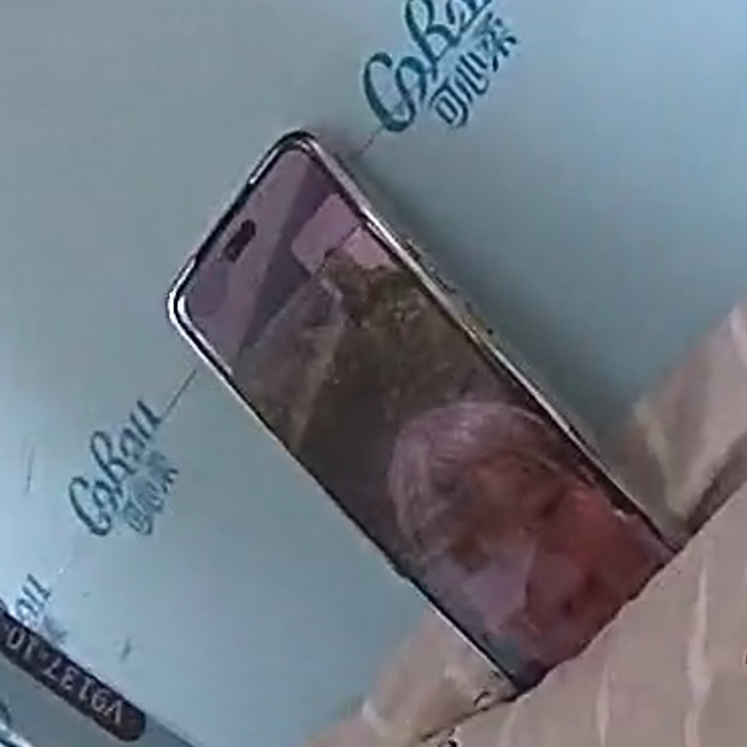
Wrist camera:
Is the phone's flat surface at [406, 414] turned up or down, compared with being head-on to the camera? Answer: Down.
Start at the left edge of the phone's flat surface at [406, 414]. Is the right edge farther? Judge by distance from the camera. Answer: No.
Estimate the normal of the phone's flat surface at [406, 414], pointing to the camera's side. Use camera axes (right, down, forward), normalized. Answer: x=-0.49, y=0.34, z=-0.80
